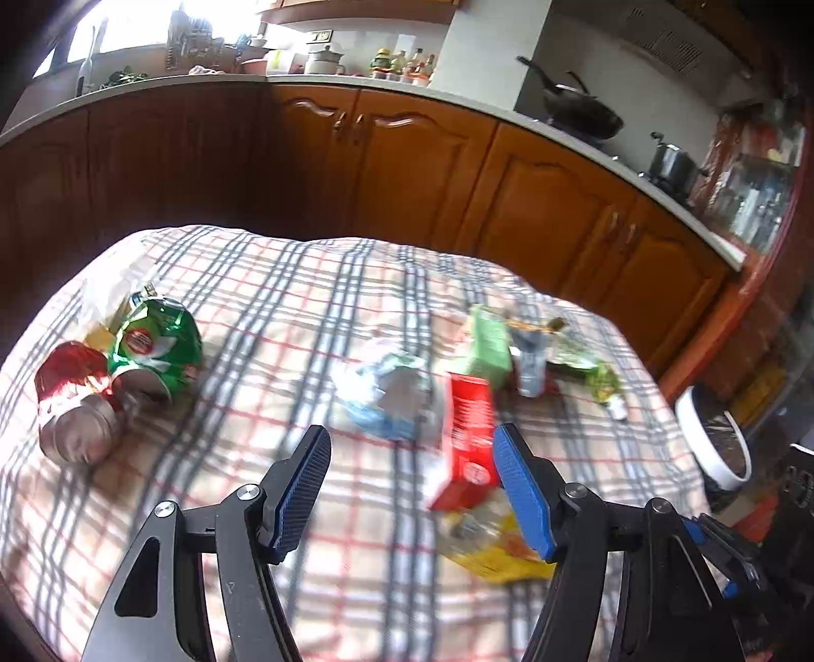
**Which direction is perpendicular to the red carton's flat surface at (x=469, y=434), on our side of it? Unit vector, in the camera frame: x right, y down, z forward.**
x=0.12, y=-0.78, z=-0.61

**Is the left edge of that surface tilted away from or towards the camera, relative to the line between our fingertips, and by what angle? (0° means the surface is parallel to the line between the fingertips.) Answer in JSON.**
{"direction": "towards", "degrees": 6}

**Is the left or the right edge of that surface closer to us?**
The left edge.

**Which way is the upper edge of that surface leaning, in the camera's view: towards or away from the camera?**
Away.

